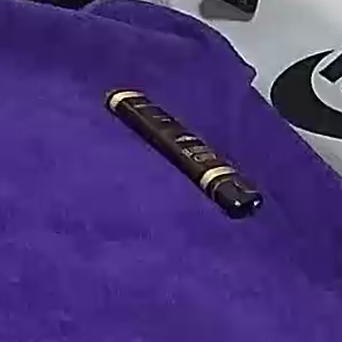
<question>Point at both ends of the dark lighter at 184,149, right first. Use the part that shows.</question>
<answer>254,214 and 109,89</answer>
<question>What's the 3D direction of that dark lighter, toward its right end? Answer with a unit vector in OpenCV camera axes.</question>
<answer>(0.69, 0.59, -0.41)</answer>
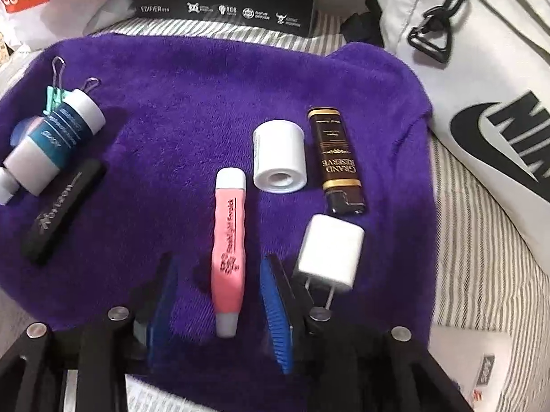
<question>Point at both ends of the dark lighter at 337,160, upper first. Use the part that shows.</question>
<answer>323,105 and 348,216</answer>
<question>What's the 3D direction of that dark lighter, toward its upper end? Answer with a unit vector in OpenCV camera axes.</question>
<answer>(-0.05, -0.91, 0.42)</answer>
